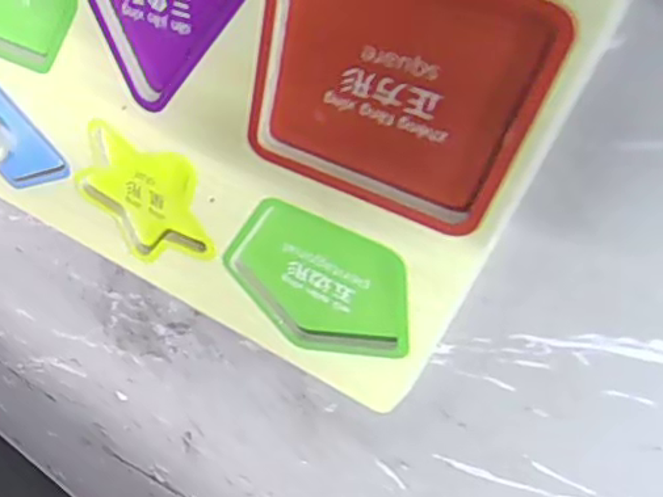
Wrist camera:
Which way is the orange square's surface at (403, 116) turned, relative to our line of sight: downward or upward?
downward
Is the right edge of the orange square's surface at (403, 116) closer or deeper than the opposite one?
closer
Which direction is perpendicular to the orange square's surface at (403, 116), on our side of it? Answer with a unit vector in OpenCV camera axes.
x=-0.53, y=0.59, z=-0.61
